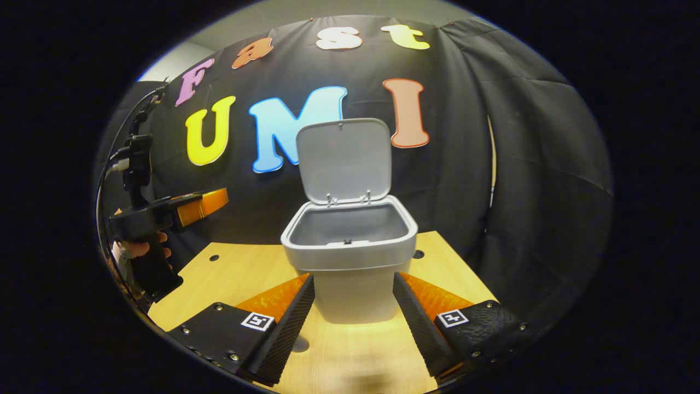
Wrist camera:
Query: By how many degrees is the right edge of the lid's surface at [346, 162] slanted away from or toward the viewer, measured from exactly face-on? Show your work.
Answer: Normal (right, down, forward): [0.00, 0.44, -0.90]
Result: 1° toward the viewer
